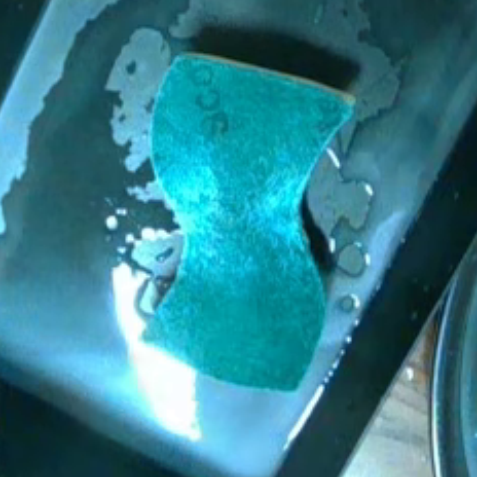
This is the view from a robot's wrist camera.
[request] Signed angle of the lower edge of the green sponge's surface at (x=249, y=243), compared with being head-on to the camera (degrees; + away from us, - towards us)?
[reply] 17
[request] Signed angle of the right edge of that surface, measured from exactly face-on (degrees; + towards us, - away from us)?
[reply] 0
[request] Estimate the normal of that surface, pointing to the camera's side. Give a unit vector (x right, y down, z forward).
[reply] (-0.01, 0.29, -0.96)
